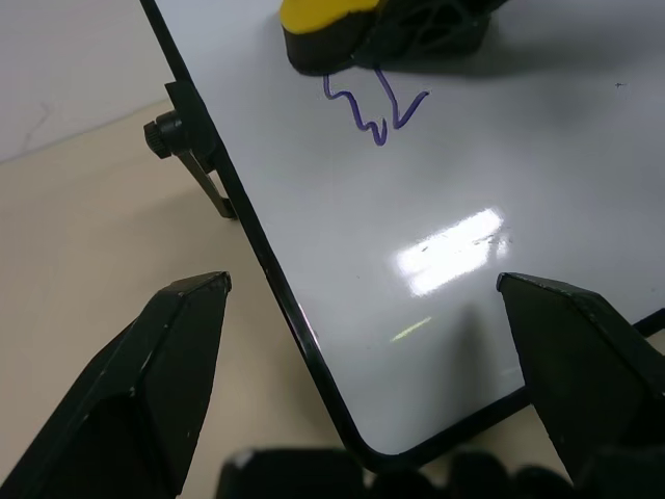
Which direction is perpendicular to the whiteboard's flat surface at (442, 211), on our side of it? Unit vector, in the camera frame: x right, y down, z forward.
x=-0.04, y=-0.31, z=-0.95

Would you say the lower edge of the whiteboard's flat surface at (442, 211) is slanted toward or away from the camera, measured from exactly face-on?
Toward

